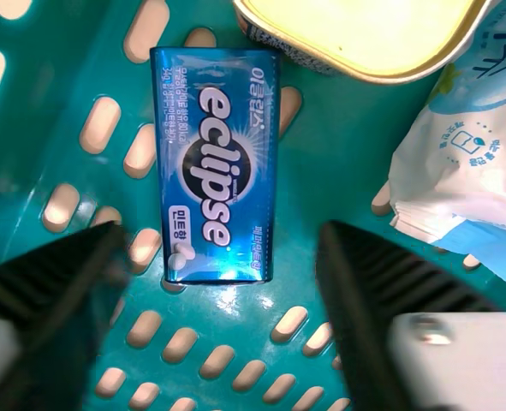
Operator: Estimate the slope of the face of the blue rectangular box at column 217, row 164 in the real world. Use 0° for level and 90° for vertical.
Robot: 3 deg
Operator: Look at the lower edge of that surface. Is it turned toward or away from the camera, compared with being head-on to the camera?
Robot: away
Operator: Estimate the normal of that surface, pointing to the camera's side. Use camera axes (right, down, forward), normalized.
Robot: [0.09, 0.28, -0.96]
